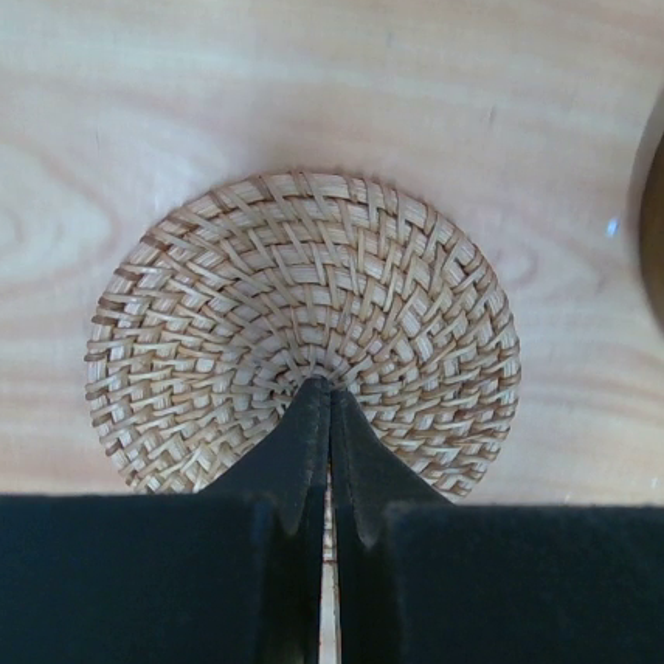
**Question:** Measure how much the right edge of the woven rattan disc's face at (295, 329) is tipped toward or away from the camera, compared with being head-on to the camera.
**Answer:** 4° away

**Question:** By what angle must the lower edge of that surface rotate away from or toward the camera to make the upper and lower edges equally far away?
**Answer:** turn it 16° toward the camera

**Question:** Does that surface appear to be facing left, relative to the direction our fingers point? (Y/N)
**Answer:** N

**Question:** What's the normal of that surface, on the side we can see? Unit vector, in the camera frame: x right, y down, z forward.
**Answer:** x=0.13, y=0.27, z=-0.95

